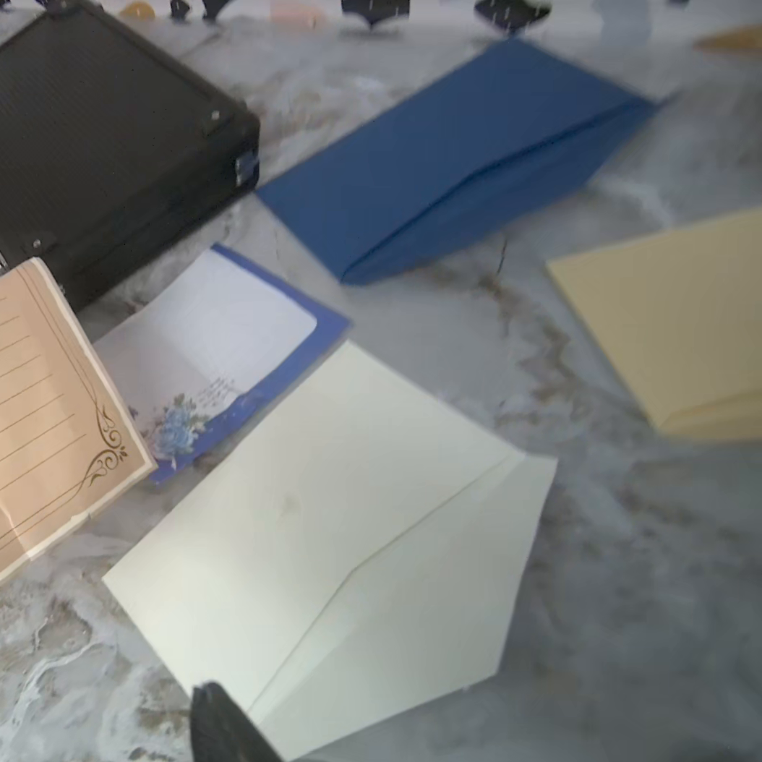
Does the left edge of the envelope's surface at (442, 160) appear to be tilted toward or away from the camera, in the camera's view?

toward

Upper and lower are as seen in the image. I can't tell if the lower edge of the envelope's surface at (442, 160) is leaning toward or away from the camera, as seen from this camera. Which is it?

toward

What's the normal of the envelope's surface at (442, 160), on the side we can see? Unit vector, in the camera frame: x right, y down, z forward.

x=0.18, y=-0.51, z=-0.84

